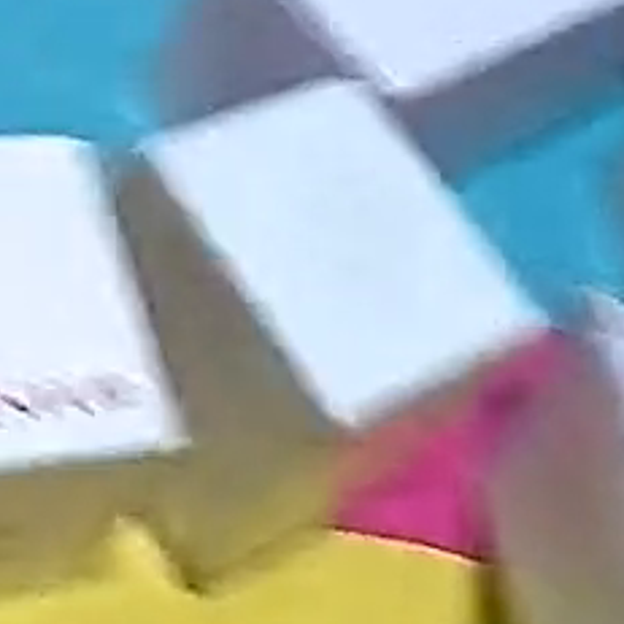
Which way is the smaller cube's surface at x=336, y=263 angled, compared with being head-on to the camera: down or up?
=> up
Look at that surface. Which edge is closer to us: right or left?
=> left
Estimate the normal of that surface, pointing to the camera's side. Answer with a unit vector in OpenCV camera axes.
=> x=0.39, y=-0.50, z=-0.77
